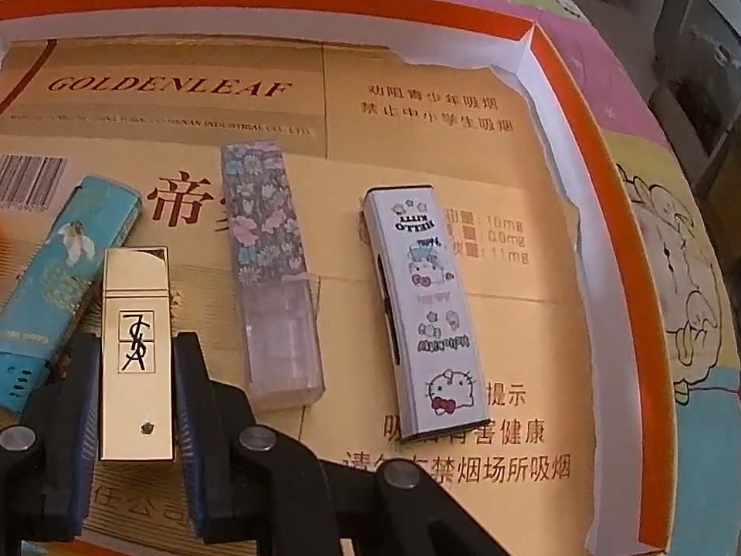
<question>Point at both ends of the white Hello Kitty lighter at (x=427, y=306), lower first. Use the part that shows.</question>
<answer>(x=447, y=434) and (x=393, y=181)</answer>
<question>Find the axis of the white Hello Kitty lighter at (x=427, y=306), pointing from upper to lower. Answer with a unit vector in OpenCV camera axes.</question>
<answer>[0.19, 0.89, -0.41]</answer>
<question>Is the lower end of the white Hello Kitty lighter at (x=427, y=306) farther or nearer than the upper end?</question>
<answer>nearer</answer>
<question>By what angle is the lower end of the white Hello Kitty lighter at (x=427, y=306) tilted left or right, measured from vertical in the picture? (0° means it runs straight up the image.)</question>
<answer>right by 12 deg</answer>
